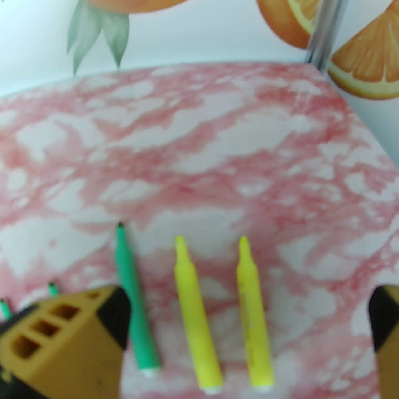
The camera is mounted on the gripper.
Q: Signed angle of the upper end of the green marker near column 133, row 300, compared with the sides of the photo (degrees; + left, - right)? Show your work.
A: Ends: upper column 120, row 222; lower column 155, row 375
Result: 13
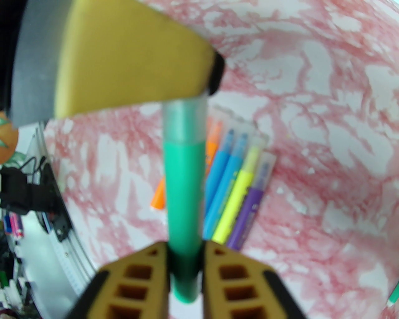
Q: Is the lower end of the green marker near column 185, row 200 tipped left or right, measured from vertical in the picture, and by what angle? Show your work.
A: Ends: lower column 186, row 302; upper column 184, row 94
Result: 0 degrees
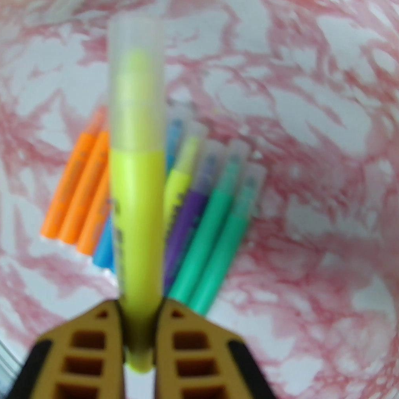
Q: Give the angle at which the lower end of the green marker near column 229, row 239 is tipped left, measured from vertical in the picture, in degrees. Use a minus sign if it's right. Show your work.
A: Ends: lower column 194, row 312; upper column 258, row 164
Result: 23
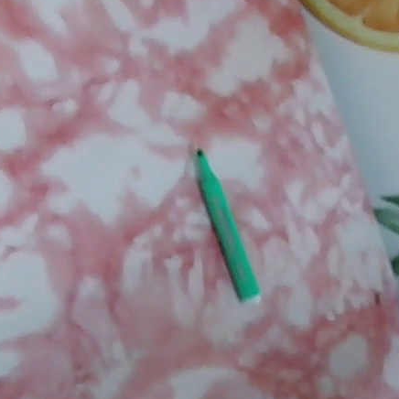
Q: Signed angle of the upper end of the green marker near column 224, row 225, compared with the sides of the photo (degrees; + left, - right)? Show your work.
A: Ends: upper column 195, row 149; lower column 253, row 301
Result: 21
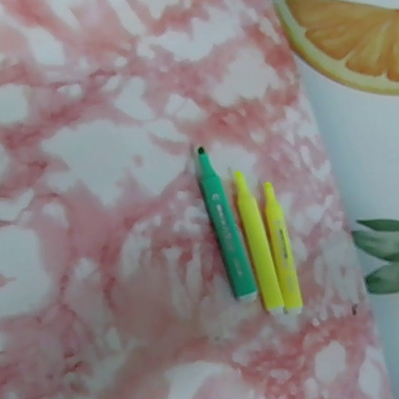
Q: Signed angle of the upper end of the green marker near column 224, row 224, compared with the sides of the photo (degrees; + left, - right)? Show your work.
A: Ends: upper column 199, row 147; lower column 249, row 301
Result: 18
